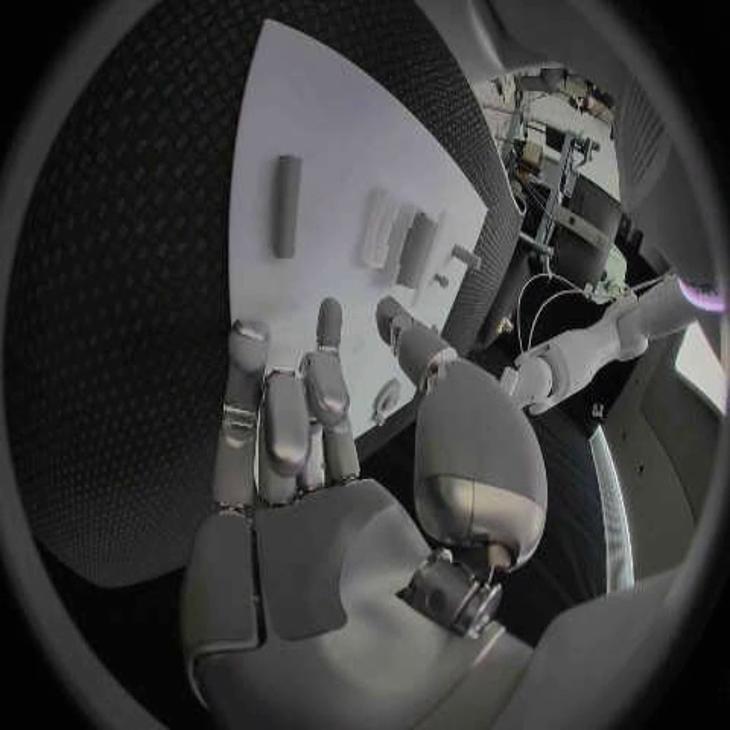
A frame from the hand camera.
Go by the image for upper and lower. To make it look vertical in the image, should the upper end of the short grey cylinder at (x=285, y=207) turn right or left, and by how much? Turn it 3 degrees left.
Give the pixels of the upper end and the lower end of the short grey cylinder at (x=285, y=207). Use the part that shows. (x=289, y=155) and (x=283, y=257)
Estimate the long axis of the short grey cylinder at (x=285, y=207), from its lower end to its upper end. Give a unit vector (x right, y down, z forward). [0.21, -0.75, -0.63]
